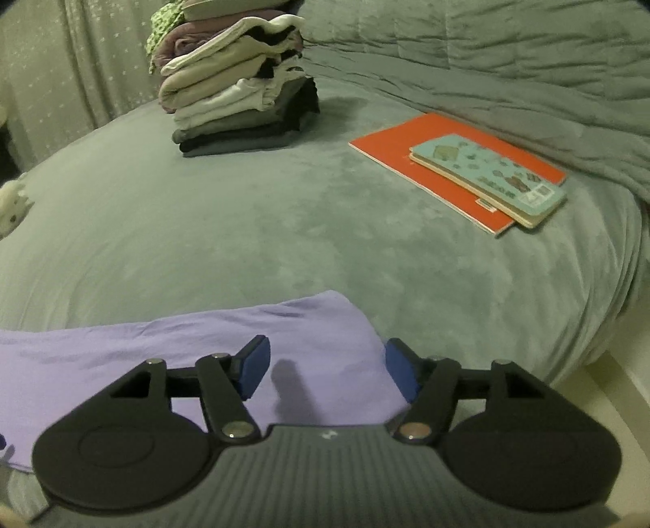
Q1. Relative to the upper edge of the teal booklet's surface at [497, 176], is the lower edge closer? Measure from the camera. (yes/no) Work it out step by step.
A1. Normal (right, down, forward): [-0.15, -0.69, -0.71]
Result: yes

